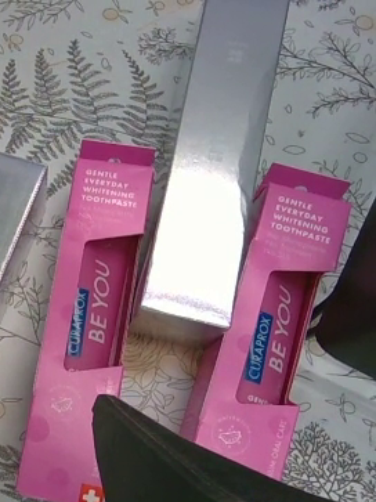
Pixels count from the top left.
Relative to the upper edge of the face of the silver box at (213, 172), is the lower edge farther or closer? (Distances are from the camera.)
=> closer
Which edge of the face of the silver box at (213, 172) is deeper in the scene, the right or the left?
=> the right edge
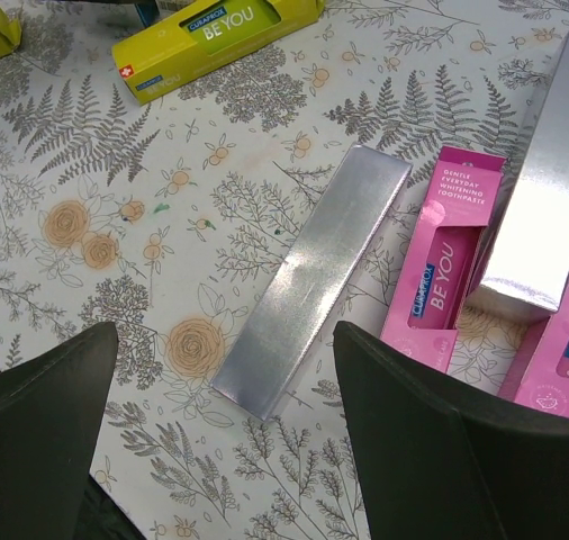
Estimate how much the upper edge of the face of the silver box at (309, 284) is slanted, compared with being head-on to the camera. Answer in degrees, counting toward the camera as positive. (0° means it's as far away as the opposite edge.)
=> -14
